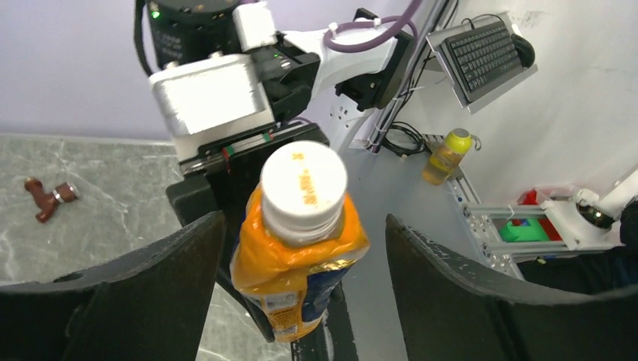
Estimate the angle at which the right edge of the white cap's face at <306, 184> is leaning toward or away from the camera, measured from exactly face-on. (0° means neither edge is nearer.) 0°.
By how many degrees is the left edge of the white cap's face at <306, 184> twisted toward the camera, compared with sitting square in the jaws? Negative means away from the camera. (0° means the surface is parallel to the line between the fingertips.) 2
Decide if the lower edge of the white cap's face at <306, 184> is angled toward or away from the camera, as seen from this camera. Toward the camera.
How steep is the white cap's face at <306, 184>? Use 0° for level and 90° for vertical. 22°.
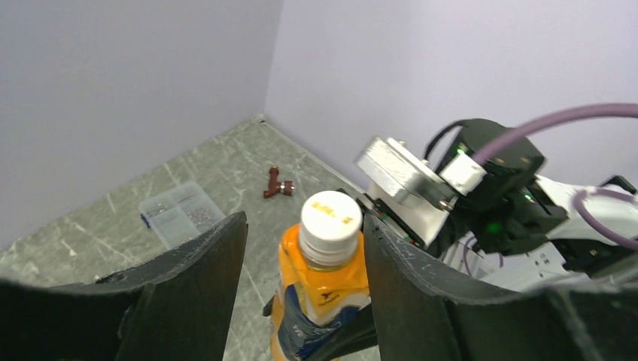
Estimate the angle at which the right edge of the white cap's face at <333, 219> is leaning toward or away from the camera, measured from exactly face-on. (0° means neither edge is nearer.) 6° away from the camera.
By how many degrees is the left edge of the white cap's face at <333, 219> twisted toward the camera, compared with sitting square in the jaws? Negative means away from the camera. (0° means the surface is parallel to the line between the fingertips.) 3
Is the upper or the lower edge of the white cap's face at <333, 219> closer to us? The lower edge.
